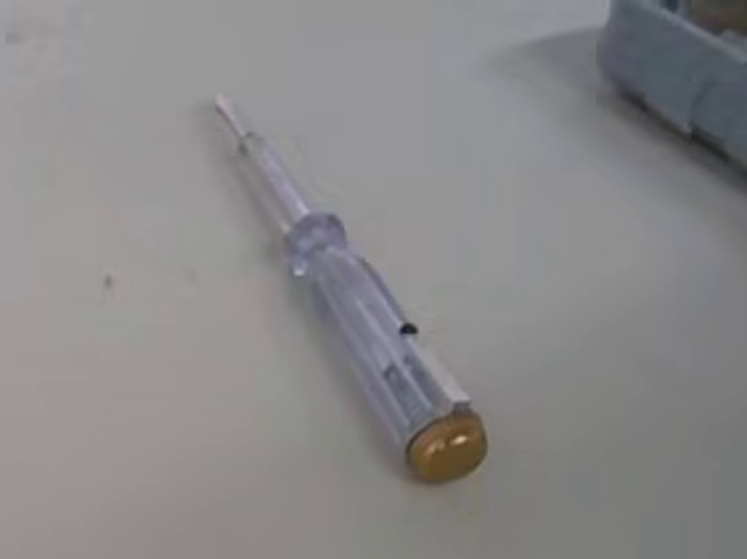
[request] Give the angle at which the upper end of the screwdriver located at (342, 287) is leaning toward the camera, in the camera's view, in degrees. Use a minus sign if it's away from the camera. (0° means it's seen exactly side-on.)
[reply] -45
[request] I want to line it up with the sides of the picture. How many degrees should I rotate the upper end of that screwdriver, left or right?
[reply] turn it right by 33 deg
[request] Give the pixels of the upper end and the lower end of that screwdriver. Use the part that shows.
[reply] (218, 96) and (464, 475)
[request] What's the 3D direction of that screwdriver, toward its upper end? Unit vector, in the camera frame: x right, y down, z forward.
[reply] (-0.42, -0.61, 0.67)
